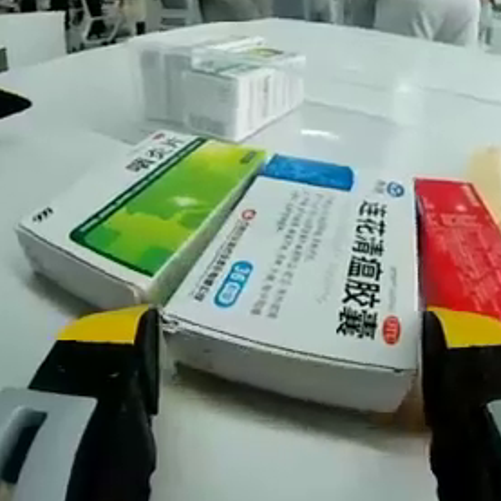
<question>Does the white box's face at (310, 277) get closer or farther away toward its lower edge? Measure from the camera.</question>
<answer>Closer</answer>
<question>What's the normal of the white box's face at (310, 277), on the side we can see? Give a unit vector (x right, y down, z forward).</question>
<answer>[0.00, -0.76, -0.65]</answer>
